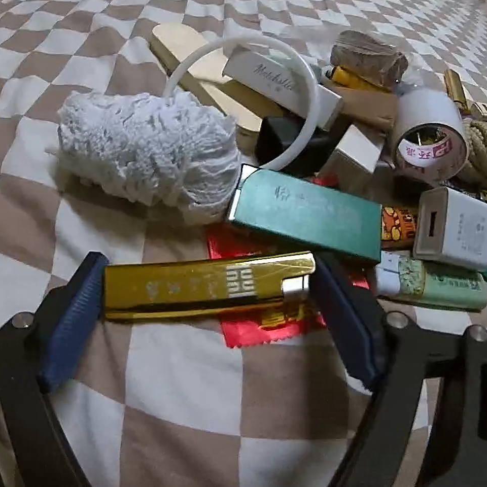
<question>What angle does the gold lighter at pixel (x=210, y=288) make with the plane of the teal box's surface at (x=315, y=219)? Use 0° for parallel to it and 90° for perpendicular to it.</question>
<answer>2 deg.</answer>
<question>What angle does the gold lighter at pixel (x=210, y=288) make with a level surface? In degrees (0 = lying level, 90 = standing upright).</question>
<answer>5 deg.</answer>
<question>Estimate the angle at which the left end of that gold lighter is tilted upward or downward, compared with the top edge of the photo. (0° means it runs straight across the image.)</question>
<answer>Down by 5 deg.</answer>
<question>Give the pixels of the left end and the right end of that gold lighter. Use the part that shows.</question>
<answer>(x=102, y=293) and (x=316, y=274)</answer>
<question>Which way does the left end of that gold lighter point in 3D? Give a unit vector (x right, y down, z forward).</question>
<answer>x=-0.98, y=0.10, z=-0.16</answer>
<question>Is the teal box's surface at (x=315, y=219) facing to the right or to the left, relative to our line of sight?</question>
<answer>Right.</answer>
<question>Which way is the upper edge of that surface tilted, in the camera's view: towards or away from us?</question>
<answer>Away.</answer>
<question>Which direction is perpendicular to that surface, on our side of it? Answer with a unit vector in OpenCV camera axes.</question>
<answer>x=0.16, y=-0.27, z=-0.95</answer>
